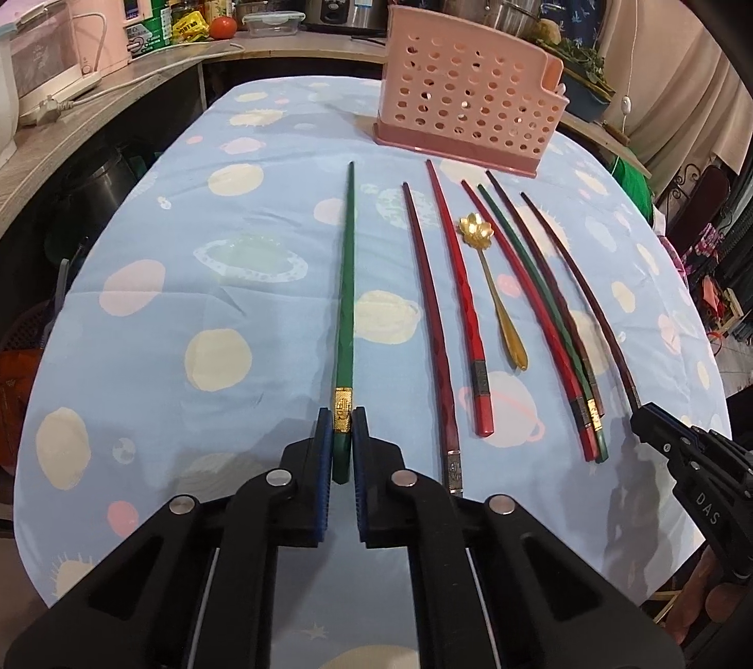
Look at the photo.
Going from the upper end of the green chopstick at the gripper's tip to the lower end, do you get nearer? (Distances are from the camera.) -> yep
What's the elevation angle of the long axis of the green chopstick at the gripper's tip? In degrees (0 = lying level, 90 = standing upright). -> 3°
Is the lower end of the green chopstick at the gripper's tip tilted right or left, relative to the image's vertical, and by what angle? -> left by 2°
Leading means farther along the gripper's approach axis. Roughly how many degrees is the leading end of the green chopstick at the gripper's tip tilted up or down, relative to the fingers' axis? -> up by 42°
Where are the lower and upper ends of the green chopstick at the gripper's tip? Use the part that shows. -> 339,483 and 351,162
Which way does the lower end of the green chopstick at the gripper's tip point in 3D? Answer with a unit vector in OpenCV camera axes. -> (0.02, 0.84, -0.53)
